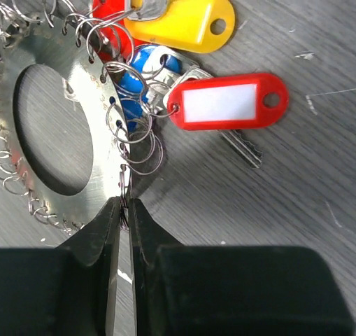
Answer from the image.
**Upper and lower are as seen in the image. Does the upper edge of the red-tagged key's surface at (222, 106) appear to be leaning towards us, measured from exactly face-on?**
yes

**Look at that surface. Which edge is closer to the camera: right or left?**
right

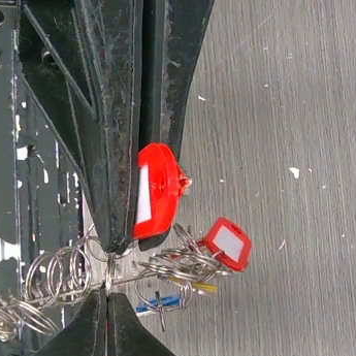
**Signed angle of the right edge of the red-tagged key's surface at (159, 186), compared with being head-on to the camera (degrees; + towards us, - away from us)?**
64

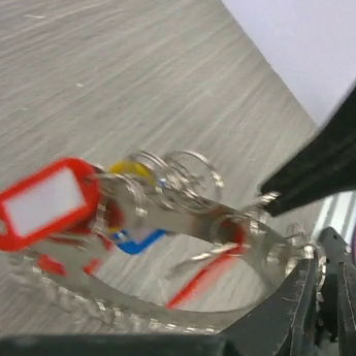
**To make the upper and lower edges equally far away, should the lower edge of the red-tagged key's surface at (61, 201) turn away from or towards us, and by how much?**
turn it 3° away from us

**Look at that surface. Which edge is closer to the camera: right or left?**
right

